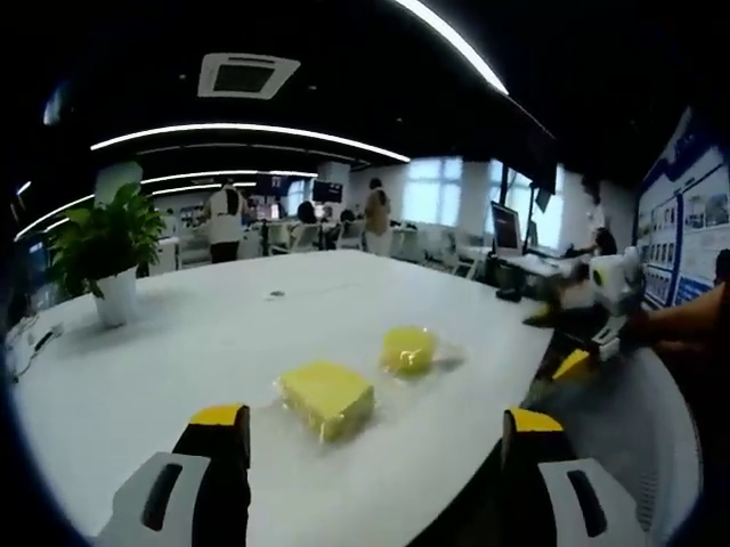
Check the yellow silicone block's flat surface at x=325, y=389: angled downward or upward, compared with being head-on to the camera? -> Up.
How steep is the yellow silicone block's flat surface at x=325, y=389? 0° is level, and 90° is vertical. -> 3 degrees.
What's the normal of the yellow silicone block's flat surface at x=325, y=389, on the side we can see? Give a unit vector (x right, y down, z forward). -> [0.07, -0.96, -0.28]
